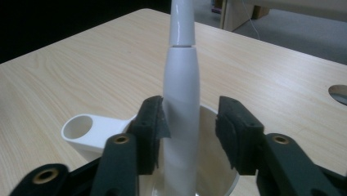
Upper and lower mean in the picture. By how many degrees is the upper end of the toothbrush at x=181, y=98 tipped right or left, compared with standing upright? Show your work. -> Ends: upper x=184, y=0; lower x=179, y=195
Axis, lower to upper (right, down, forward): [0.01, -0.99, -0.16]
Up: [-0.05, -0.70, -0.71]
Result: Right by 4 deg
